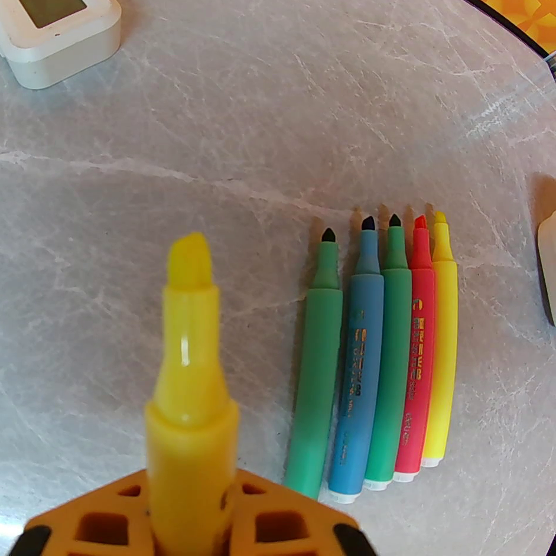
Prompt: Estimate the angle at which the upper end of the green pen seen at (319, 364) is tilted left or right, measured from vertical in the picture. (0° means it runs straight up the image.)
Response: right by 6°

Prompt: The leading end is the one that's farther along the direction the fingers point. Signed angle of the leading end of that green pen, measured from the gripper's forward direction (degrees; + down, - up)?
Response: -54

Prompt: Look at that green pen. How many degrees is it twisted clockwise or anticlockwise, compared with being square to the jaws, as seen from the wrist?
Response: clockwise by 9°

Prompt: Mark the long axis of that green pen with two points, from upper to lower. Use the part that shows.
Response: (328, 228) and (298, 497)

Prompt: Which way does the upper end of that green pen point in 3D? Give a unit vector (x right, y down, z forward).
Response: (0.07, -0.98, 0.17)

